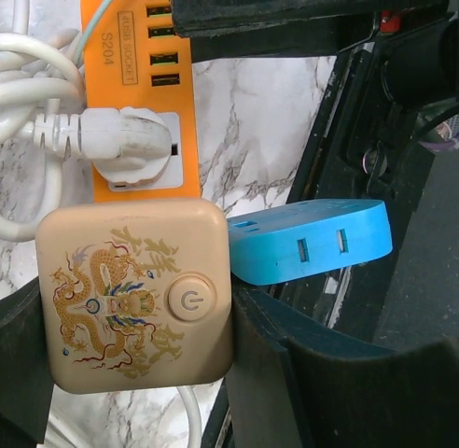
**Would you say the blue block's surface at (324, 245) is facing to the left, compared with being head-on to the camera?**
no

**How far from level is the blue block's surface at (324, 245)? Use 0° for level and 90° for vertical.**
18 degrees

